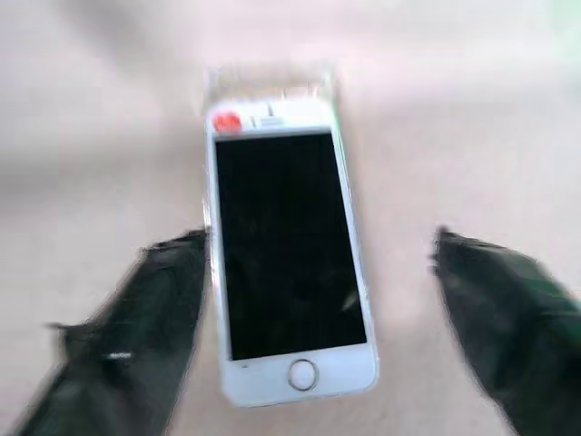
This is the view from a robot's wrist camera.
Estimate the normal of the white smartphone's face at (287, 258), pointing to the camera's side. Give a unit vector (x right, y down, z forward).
x=0.12, y=-0.30, z=-0.95
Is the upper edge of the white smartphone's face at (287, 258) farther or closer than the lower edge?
Farther
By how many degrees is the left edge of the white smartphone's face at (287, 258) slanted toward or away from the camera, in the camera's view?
6 degrees toward
